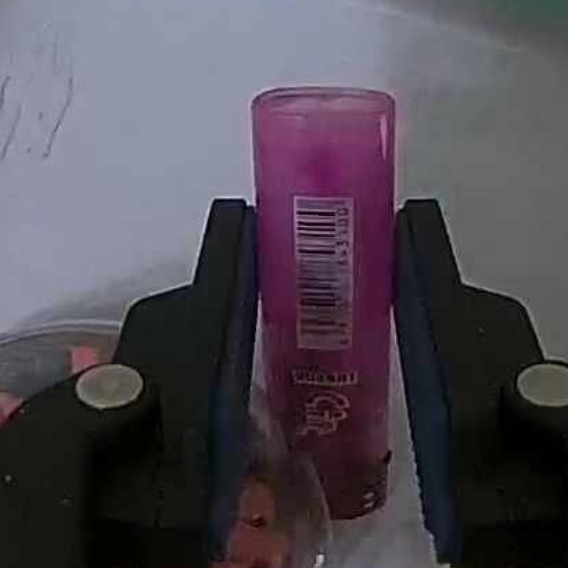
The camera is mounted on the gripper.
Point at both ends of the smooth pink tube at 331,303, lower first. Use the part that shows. 342,518 and 319,87
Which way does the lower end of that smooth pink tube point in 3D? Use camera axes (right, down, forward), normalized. (0.06, 0.94, 0.32)
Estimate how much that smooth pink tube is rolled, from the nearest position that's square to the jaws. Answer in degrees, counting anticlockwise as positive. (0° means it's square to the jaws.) 4
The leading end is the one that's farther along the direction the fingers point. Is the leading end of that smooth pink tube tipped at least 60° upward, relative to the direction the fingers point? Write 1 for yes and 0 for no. 1
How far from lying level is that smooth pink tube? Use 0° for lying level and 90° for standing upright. 24°
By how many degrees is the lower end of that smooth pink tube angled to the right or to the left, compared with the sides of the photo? 3° right
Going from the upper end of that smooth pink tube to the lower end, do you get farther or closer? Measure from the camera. farther
